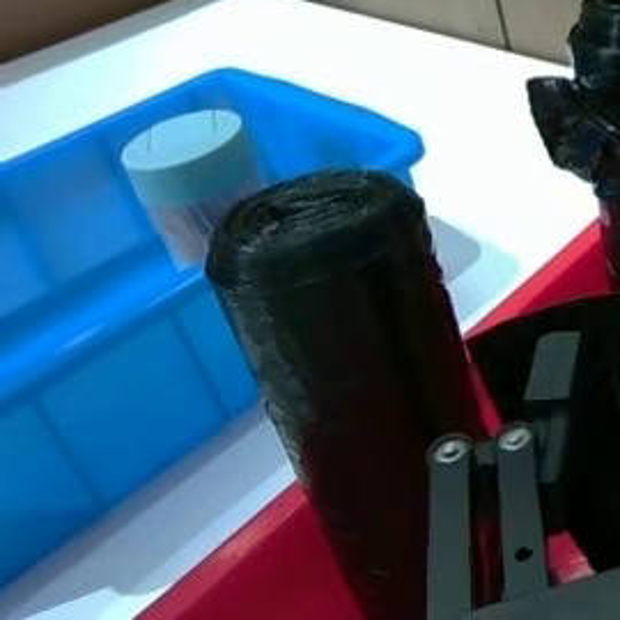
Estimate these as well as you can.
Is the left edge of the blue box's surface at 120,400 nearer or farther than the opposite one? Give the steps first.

Normal (right, down, forward): x=0.57, y=0.38, z=-0.73
Result: nearer

